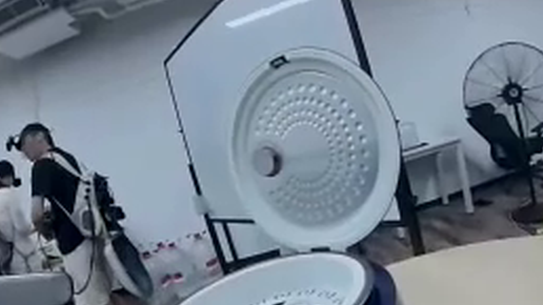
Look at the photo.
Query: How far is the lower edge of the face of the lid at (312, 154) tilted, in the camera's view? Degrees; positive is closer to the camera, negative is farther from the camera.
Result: -8
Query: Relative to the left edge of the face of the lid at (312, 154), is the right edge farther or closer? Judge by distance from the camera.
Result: Closer.
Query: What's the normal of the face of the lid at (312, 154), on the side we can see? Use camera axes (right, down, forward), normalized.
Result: x=-0.63, y=0.11, z=-0.77
